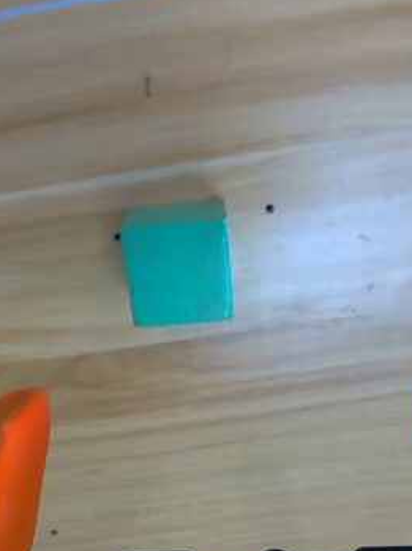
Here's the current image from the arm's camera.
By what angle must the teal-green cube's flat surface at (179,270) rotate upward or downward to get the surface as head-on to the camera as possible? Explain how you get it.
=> Normal (right, down, forward): x=-0.01, y=0.25, z=-0.97
Result: turn it up by 14°
